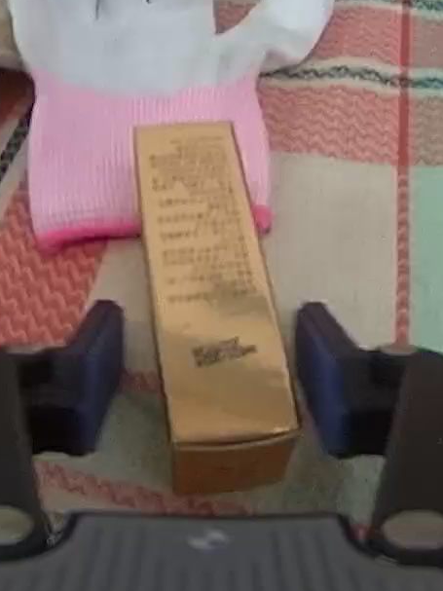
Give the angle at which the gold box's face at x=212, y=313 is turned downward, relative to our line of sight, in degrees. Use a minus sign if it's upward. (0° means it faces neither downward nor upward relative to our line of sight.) -31
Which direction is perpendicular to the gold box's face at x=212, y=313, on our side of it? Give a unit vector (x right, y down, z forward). x=0.02, y=-0.54, z=-0.84
